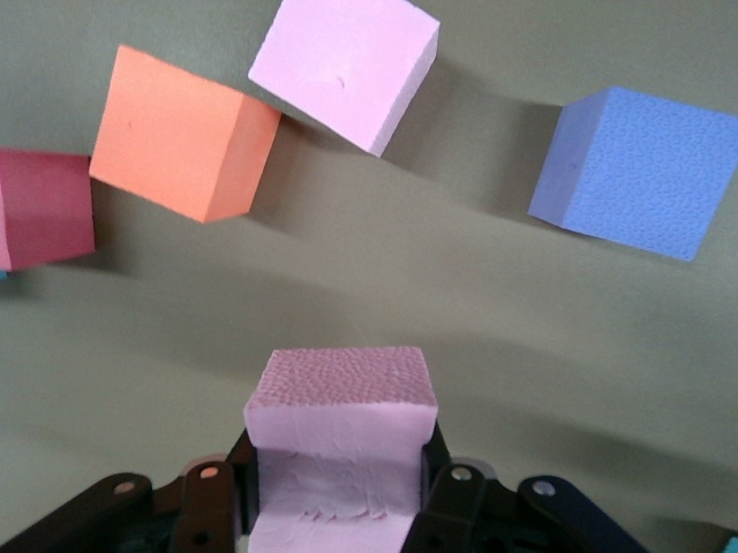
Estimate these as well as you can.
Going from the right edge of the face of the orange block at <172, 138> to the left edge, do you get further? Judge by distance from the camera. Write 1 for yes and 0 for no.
1

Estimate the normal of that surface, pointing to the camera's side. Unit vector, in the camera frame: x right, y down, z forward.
[-0.09, 0.21, -0.97]

